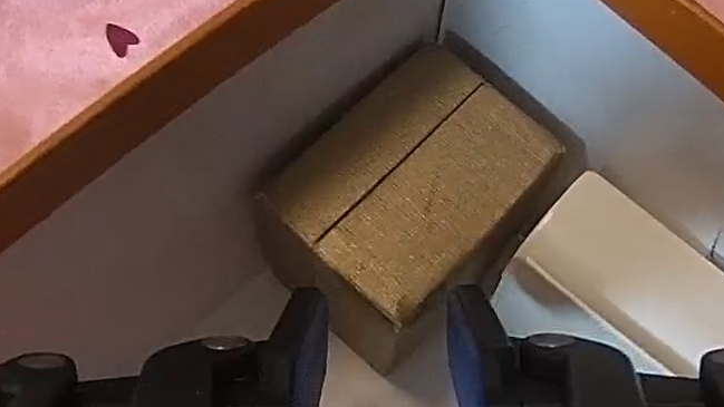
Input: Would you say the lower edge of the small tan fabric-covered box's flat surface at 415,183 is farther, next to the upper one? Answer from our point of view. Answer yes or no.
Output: No
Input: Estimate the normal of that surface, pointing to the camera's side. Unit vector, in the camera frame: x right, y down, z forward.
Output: x=0.01, y=-0.38, z=-0.93
